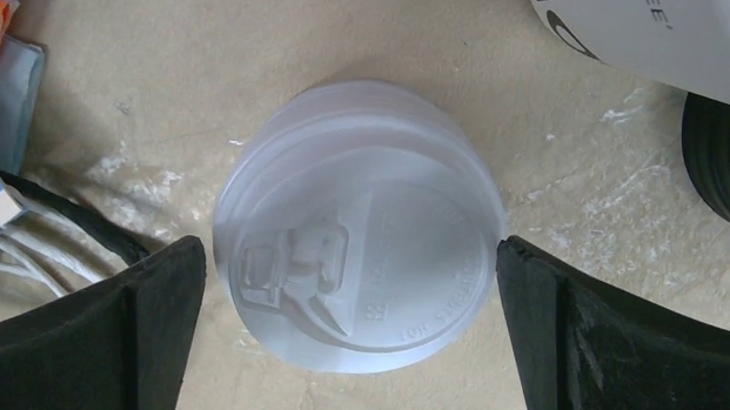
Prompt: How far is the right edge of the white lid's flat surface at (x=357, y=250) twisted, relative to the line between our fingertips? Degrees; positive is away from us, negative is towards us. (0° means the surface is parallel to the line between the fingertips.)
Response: 3

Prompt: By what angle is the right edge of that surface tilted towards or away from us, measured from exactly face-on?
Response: away by 4 degrees

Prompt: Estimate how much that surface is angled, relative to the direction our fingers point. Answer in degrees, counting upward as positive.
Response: 27

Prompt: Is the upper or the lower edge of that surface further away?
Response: lower

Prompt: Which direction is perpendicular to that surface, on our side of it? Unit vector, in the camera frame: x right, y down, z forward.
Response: x=0.08, y=0.43, z=-0.90

